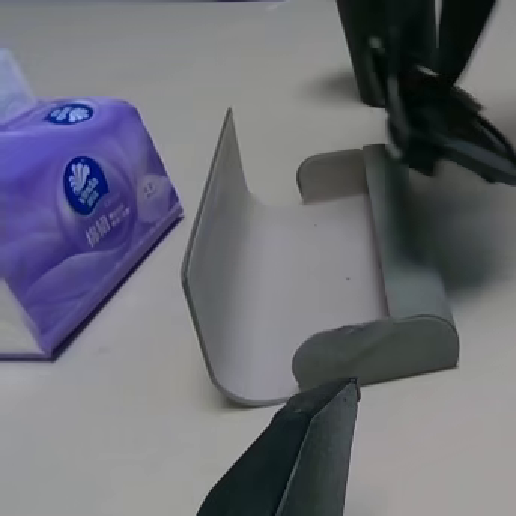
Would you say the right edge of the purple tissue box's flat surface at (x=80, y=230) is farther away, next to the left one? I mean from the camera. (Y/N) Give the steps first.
Normal (right, down, forward): (0.88, -0.08, -0.47)
Result: Y

